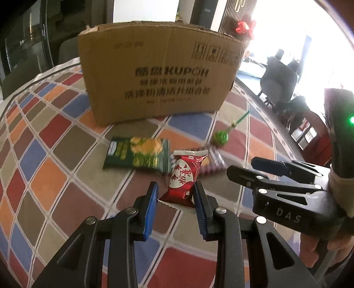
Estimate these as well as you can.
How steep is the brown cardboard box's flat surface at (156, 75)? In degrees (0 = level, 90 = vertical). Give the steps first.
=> Normal (right, down, forward): [0.31, 0.81, -0.50]
Up: [0.16, -0.57, -0.80]
Result: 89°
